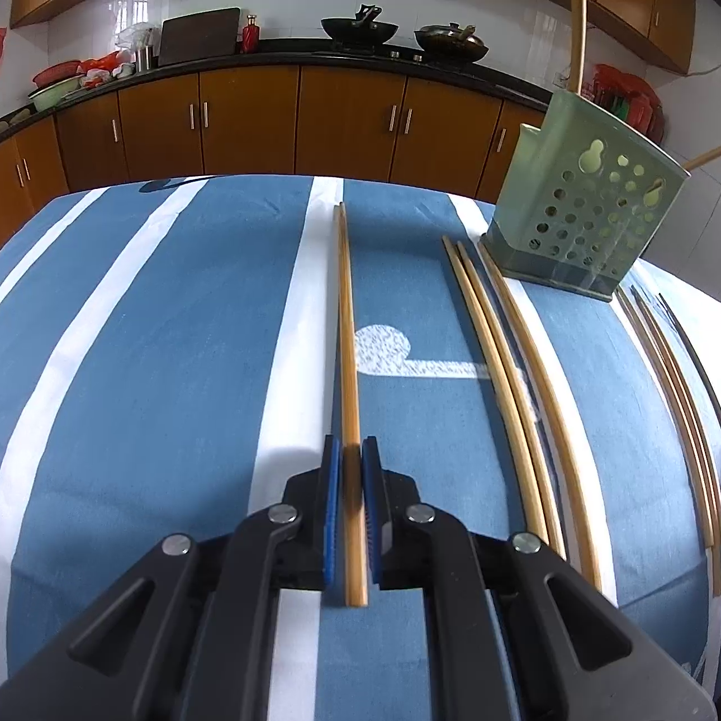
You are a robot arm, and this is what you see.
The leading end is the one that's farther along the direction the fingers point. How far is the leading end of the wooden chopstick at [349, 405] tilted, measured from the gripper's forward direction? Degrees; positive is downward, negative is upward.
-34
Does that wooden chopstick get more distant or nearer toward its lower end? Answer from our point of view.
nearer
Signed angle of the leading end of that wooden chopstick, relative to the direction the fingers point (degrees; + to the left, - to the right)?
2
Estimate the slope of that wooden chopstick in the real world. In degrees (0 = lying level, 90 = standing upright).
2°
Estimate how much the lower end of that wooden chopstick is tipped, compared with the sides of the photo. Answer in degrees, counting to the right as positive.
2
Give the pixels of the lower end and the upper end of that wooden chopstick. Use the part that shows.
[357, 606] and [342, 202]
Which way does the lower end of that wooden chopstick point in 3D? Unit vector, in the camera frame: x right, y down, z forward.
(0.05, 0.75, -0.65)
